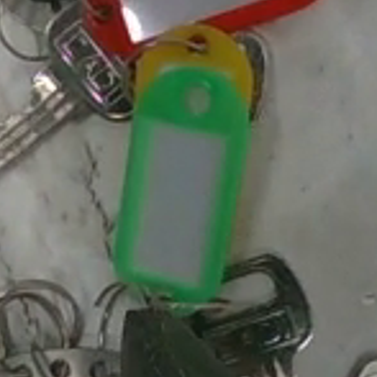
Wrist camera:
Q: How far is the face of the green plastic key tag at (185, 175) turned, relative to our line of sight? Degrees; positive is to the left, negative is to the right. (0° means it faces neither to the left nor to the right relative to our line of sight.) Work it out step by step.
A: Normal (right, down, forward): x=-0.16, y=0.15, z=-0.98
Result: 10
